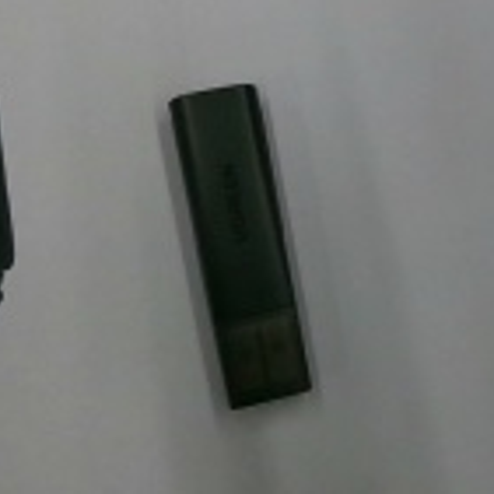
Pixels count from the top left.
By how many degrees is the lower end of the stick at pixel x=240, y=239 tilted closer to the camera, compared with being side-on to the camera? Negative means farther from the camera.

3

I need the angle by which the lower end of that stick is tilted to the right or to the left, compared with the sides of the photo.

11° right

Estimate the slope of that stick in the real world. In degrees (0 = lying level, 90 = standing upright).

2°

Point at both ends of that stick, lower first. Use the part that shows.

x=272, y=400 and x=211, y=89

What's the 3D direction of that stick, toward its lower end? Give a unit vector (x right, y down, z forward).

[0.20, 0.98, -0.05]

